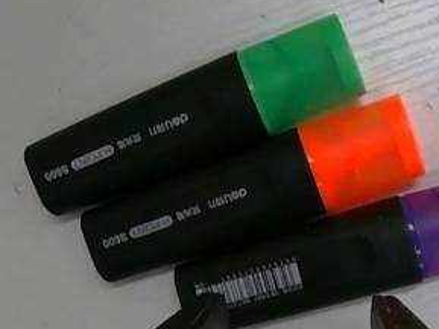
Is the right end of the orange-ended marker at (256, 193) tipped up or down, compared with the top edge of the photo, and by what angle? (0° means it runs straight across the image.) up by 21°
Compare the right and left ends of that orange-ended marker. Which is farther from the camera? the left end
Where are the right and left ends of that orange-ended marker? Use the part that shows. (416, 133) and (91, 256)
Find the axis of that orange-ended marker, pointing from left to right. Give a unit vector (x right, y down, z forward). (0.91, -0.36, -0.20)
